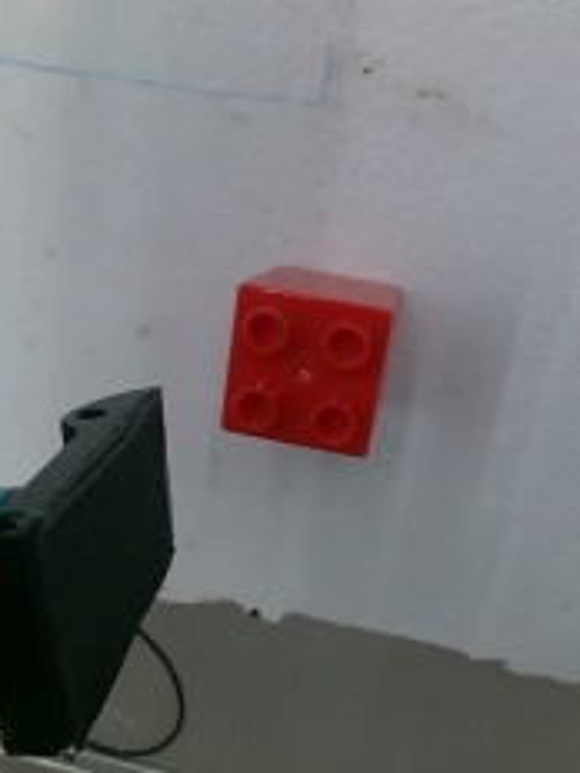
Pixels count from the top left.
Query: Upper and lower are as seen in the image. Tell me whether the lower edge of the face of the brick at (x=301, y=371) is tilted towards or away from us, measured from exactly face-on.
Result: away from us
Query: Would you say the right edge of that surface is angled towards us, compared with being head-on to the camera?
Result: yes
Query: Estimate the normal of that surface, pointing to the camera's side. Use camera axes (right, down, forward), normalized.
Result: [-0.16, 0.18, -0.97]
